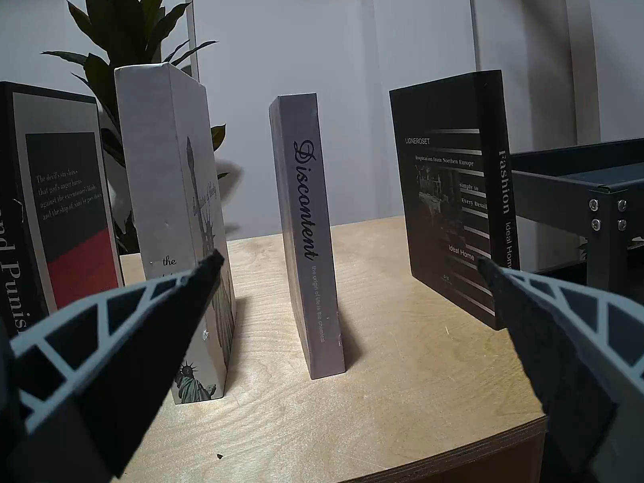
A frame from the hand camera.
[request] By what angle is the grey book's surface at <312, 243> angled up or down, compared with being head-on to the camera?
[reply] 17 degrees down.
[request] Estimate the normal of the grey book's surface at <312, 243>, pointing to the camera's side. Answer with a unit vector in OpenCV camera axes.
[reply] x=0.14, y=0.28, z=-0.95
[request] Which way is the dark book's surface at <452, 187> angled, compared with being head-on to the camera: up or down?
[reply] Down.
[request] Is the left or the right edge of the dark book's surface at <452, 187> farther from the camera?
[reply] Left.
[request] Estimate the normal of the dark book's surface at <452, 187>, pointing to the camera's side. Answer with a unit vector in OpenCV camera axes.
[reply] x=-0.95, y=0.23, z=-0.23
